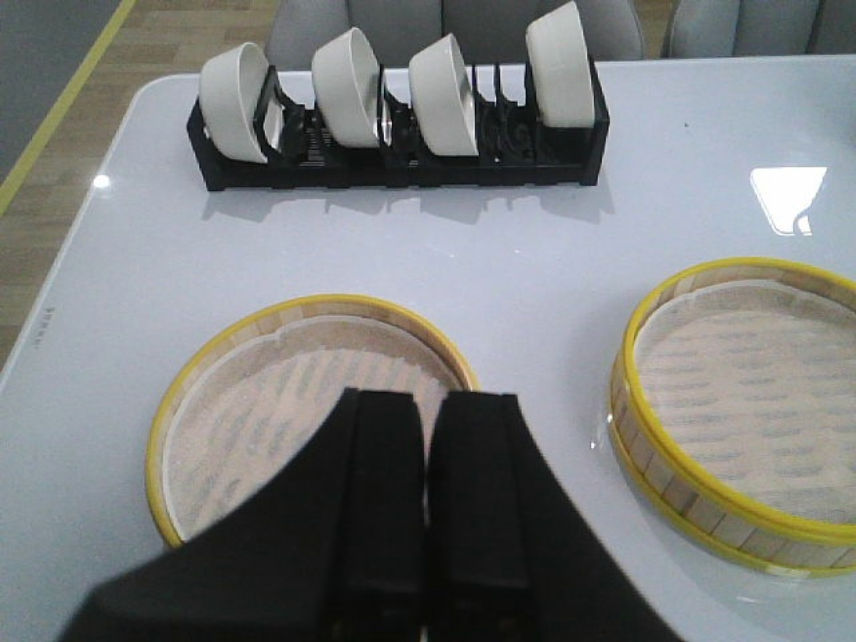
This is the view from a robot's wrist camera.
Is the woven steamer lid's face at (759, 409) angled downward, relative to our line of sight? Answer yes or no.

No

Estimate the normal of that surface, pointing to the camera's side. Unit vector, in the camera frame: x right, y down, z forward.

x=-0.03, y=-0.63, z=-0.78

